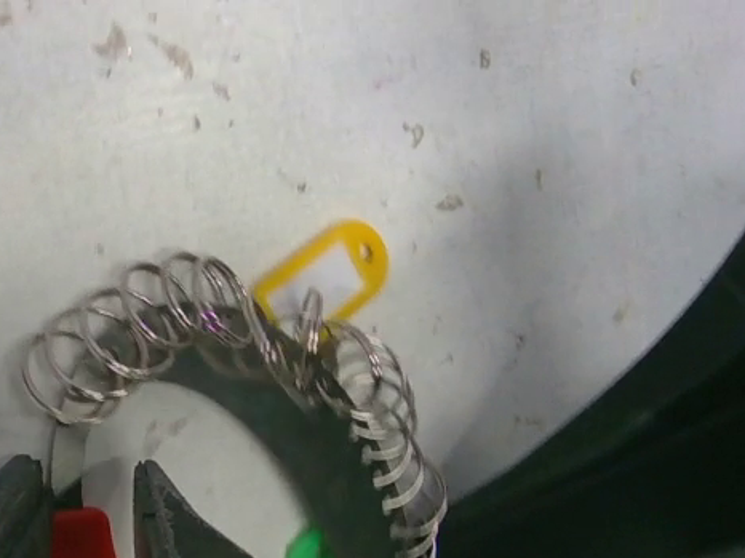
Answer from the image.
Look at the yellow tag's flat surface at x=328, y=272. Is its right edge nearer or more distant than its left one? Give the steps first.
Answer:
Normal (right, down, forward): [0.72, -0.04, -0.69]
Result: More distant.
